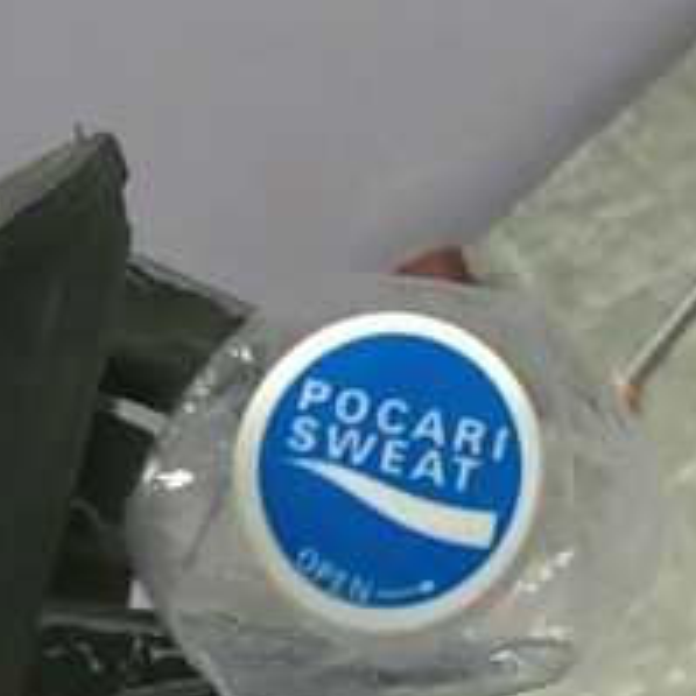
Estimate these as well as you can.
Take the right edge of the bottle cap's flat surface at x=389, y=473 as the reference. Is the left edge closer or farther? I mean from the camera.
farther
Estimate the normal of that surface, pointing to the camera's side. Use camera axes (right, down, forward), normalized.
[-0.18, 0.06, -0.98]
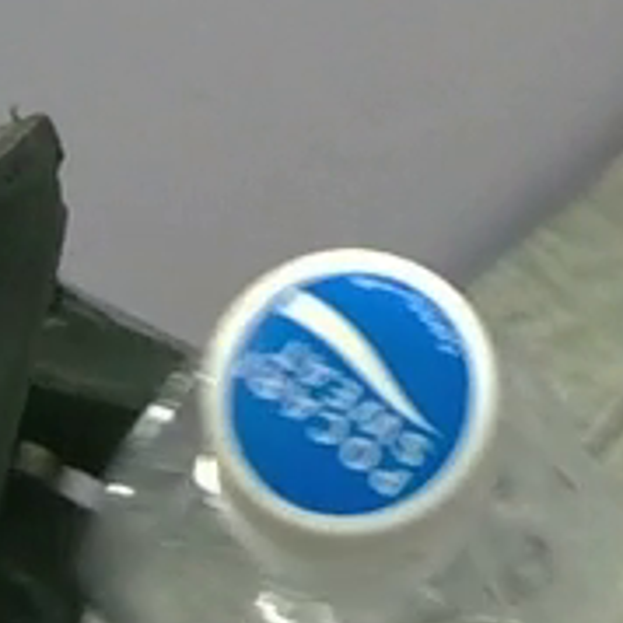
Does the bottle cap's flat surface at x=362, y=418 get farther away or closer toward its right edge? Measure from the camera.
closer
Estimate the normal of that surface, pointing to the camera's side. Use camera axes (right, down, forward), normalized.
[-0.23, -0.12, -0.97]
